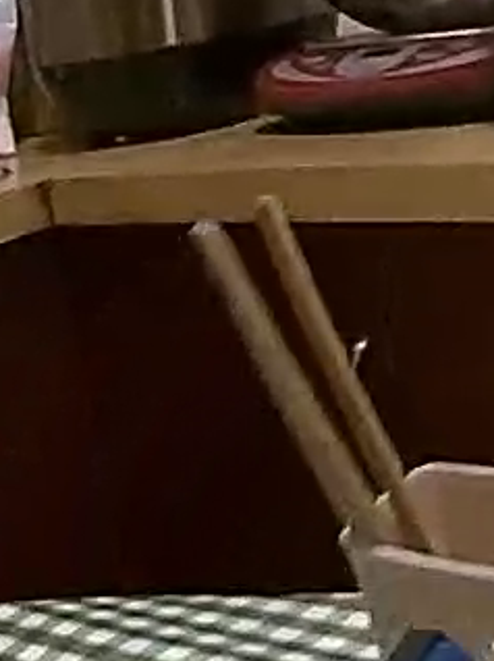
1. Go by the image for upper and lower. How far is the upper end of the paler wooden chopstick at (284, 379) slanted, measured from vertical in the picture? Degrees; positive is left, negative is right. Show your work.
Ends: upper (202, 219); lower (373, 535)
Result: 28
